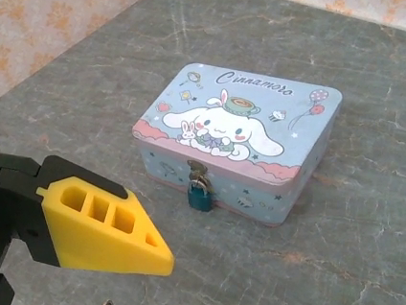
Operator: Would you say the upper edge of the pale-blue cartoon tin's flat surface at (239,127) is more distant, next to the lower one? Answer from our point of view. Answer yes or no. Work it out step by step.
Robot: Normal (right, down, forward): x=-0.10, y=-0.66, z=-0.74
Result: yes
